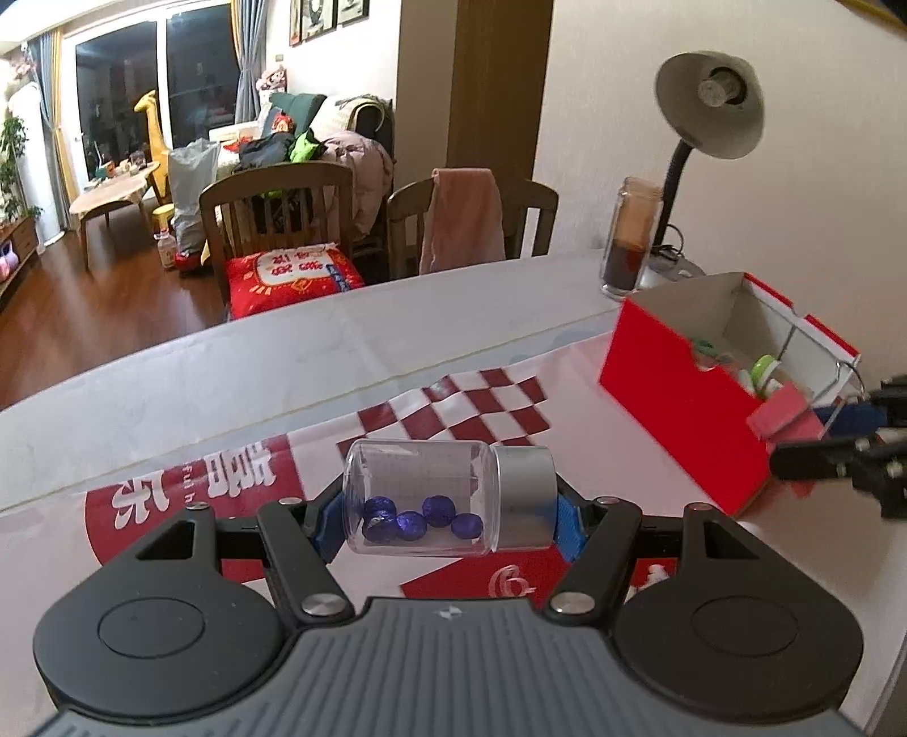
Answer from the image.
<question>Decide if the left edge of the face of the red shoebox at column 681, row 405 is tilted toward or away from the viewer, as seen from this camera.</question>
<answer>away from the viewer</answer>
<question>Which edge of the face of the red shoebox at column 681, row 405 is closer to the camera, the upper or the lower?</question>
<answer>the upper edge</answer>
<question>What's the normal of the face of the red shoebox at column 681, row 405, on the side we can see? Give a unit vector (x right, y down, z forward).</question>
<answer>x=-0.89, y=0.25, z=-0.37</answer>
